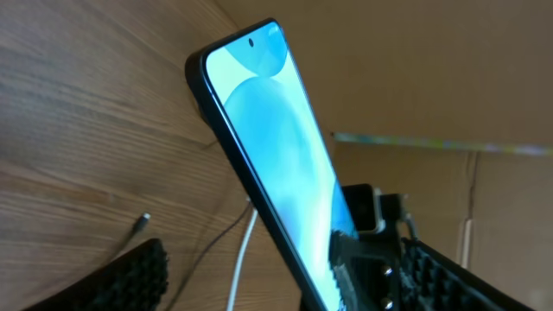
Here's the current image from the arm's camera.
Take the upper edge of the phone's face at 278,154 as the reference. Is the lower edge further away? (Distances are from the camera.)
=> no
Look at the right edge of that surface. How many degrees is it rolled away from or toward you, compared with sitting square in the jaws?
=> 58° away
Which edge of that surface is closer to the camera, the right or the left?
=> left
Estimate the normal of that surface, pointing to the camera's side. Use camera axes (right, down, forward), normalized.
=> (0.84, -0.14, -0.52)
